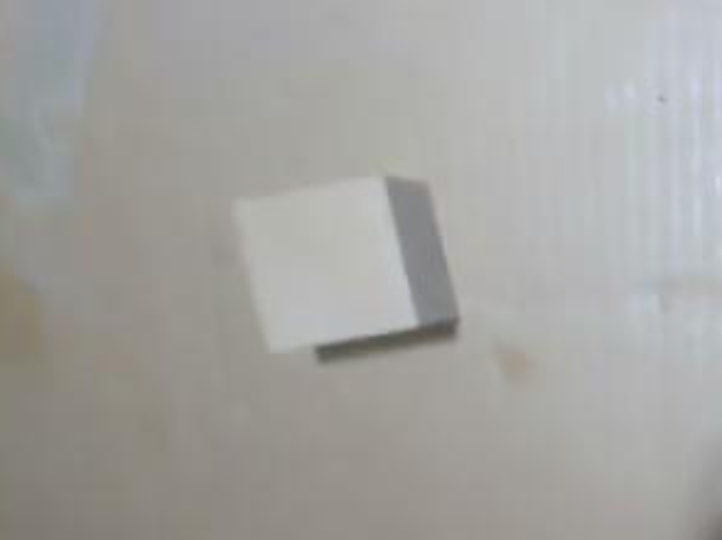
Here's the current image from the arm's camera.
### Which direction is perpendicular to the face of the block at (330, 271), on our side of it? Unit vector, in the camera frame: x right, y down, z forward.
x=-0.34, y=0.04, z=-0.94

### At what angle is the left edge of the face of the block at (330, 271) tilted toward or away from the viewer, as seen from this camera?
away by 21 deg

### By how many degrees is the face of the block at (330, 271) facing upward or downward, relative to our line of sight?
down by 2 deg

